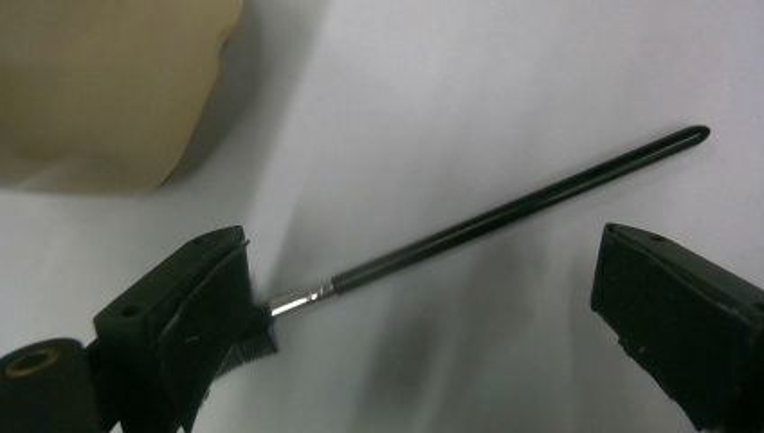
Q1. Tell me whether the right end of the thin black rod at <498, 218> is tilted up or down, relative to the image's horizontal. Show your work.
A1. Ends: right <709, 129>; left <333, 287>
Result: up

